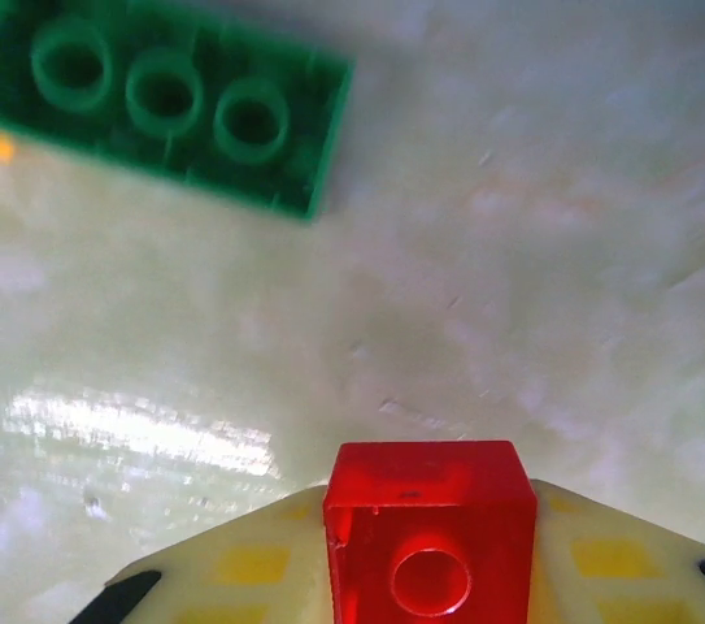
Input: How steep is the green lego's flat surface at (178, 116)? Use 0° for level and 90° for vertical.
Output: 2 deg.
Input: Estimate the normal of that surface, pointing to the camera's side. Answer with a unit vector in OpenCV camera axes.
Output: x=-0.01, y=0.09, z=-1.00
